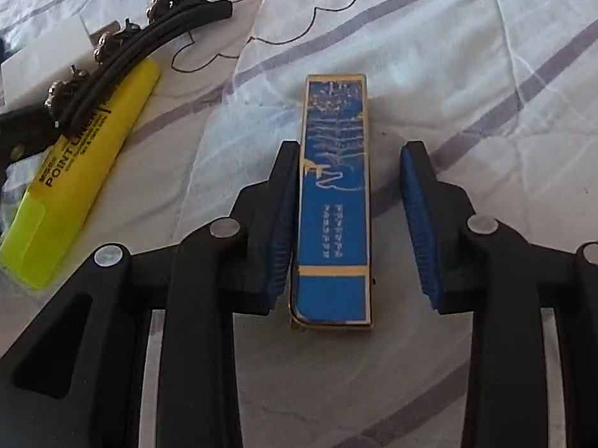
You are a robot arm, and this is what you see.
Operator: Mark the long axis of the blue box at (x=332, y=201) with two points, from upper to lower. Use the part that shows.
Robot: (x=334, y=74) and (x=331, y=327)
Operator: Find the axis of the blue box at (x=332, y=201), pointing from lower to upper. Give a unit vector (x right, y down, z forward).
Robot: x=0.06, y=-0.93, z=0.37
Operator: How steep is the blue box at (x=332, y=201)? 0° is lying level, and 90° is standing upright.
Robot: 3°
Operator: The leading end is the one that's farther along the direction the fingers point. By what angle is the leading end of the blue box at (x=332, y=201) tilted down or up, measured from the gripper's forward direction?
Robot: up by 28°
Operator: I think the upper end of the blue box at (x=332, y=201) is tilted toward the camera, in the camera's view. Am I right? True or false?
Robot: false
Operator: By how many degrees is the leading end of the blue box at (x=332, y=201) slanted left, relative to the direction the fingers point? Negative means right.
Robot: 1
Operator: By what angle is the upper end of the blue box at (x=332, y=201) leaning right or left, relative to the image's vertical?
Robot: right by 1°
